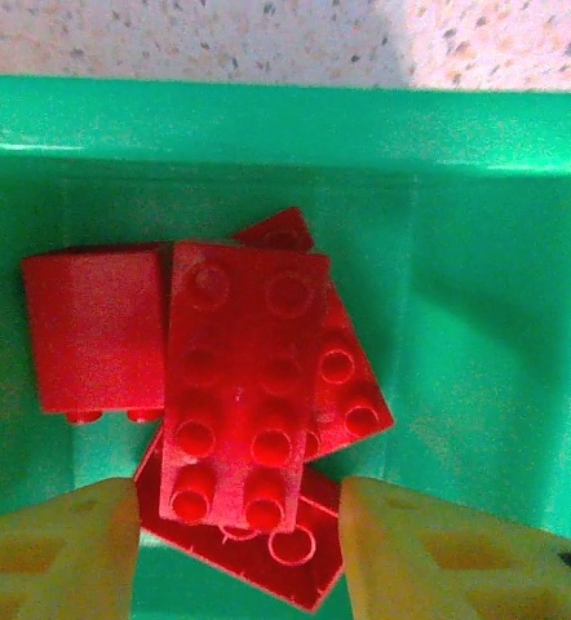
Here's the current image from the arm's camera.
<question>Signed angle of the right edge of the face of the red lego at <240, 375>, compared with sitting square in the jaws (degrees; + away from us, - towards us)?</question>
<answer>-3</answer>
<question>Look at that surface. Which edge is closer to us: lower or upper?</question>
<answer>the upper edge</answer>
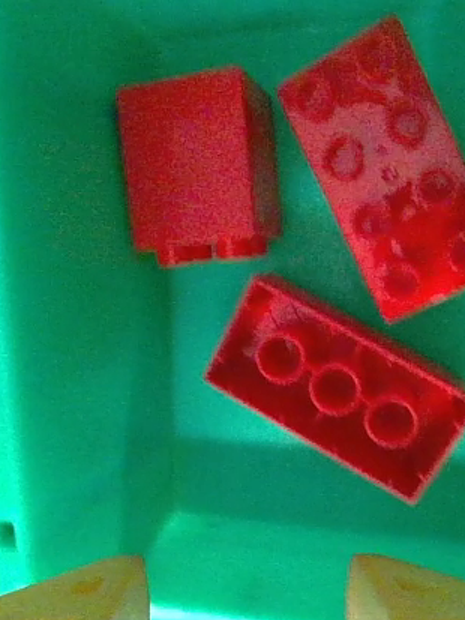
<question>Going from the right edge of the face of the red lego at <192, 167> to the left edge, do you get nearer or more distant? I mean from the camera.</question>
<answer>more distant</answer>
